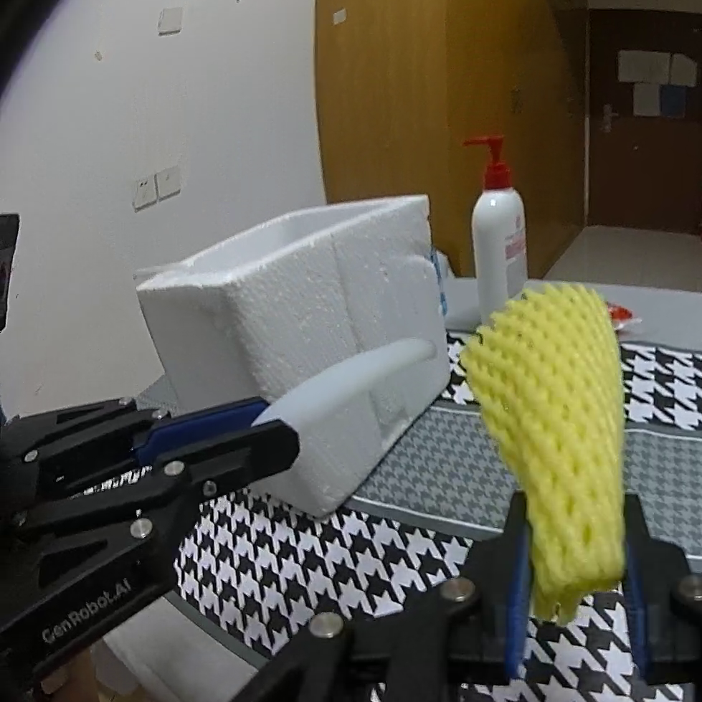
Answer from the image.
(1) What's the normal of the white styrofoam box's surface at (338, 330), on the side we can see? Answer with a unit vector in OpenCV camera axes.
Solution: [0.71, 0.11, -0.69]
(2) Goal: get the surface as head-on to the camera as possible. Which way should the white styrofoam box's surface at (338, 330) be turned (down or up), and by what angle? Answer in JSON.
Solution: {"turn": "up", "degrees": 7}
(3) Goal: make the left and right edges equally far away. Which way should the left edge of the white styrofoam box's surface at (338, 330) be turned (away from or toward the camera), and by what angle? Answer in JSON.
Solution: {"turn": "away", "degrees": 44}
